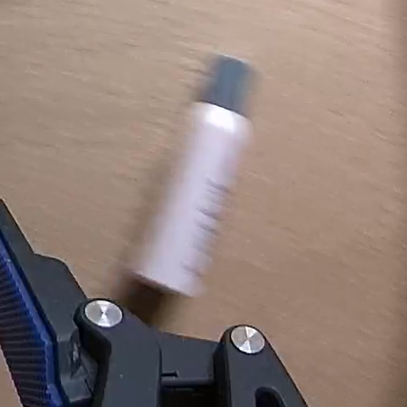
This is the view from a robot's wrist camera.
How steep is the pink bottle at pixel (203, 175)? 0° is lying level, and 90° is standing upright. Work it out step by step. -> Ends: upper (232, 58); lower (161, 289)
Axis, lower to upper (right, down, forward): (0.30, -0.92, 0.26)
Up: (0.23, -0.11, -0.97)
Result: 4°
